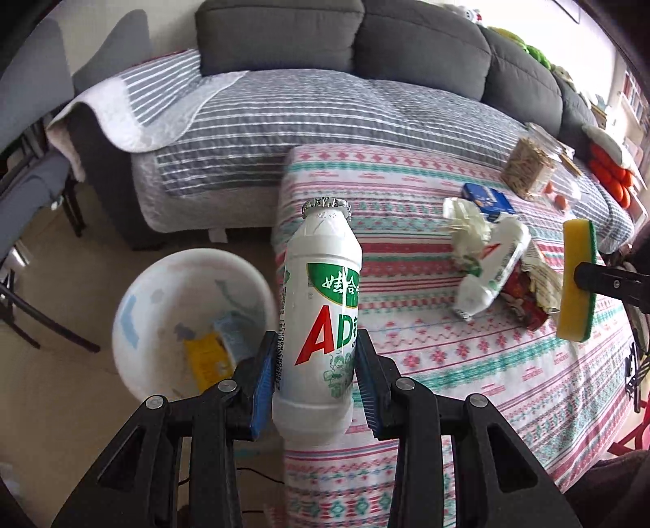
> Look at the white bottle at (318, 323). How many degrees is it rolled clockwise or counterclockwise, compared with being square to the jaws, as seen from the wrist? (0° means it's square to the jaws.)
clockwise by 6 degrees
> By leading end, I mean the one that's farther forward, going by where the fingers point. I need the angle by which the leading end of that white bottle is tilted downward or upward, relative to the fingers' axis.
upward by 67 degrees
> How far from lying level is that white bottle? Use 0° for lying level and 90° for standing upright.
26 degrees
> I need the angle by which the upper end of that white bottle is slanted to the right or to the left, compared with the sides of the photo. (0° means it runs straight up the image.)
to the right by 5 degrees
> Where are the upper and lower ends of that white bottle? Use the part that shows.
(330, 197) and (306, 448)
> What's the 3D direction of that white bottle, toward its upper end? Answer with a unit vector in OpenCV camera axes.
x=0.09, y=-0.98, z=0.18
